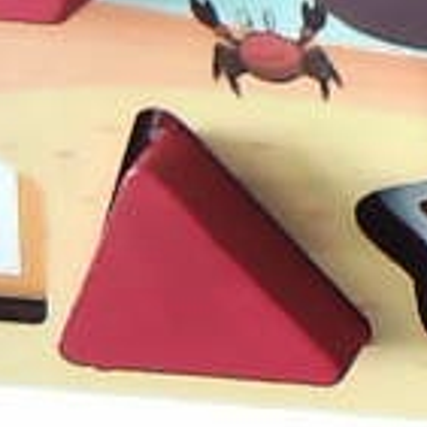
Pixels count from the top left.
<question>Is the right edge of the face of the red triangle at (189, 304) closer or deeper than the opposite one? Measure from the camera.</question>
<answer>Closer</answer>
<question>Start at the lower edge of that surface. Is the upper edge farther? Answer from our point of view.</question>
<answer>No</answer>
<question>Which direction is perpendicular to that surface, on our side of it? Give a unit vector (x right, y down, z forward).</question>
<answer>[-0.43, 0.60, -0.68]</answer>
